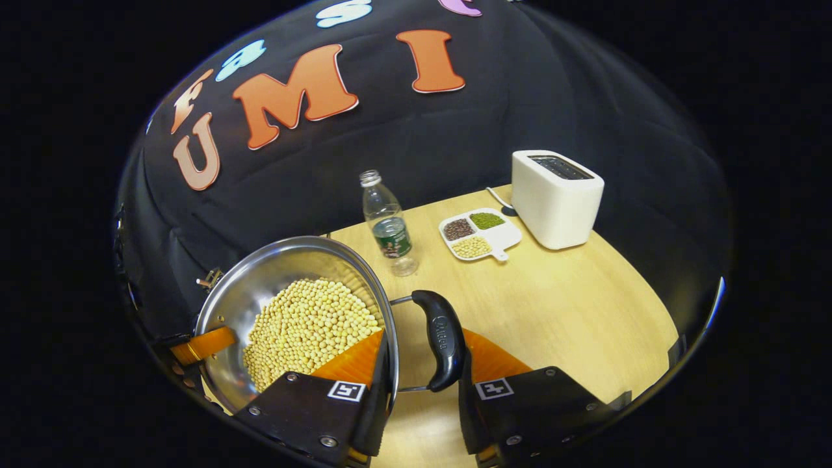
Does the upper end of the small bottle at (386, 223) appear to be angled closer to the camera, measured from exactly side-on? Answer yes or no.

Yes.

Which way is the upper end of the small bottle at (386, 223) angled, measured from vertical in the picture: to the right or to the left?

Left.

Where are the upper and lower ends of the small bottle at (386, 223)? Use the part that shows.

(366, 171) and (408, 274)

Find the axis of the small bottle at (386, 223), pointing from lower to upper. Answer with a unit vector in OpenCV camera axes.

x=-0.25, y=-0.83, z=-0.51

